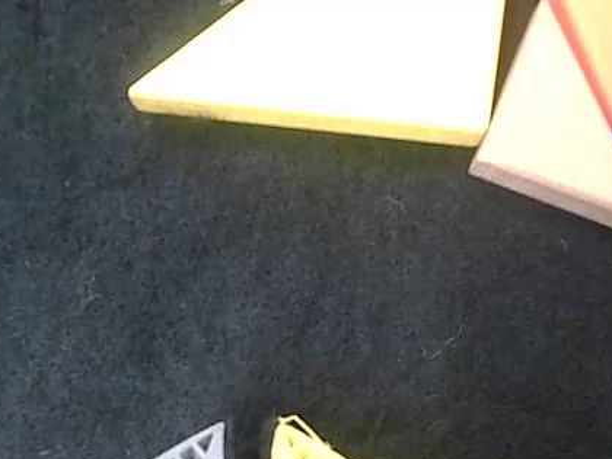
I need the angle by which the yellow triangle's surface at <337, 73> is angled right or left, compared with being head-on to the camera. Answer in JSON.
{"direction": "right", "degrees": 3}
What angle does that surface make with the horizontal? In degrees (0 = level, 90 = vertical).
0 degrees.
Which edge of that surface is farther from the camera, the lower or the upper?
The upper edge.
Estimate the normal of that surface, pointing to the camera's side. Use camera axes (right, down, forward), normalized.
(0.00, -0.22, -0.98)
